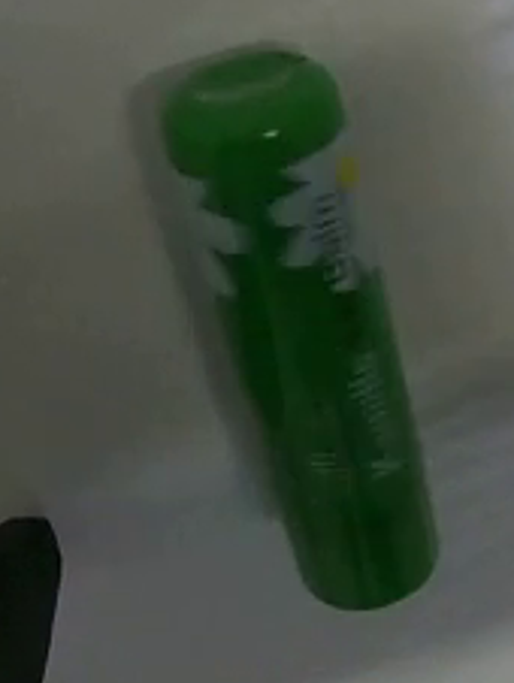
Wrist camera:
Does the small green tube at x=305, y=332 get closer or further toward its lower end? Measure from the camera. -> Further.
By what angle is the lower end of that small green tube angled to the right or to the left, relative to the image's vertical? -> Right by 15 degrees.
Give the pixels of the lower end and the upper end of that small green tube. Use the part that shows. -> x=381, y=606 and x=227, y=52
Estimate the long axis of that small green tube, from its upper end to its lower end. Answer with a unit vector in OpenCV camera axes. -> x=0.25, y=0.82, z=0.52
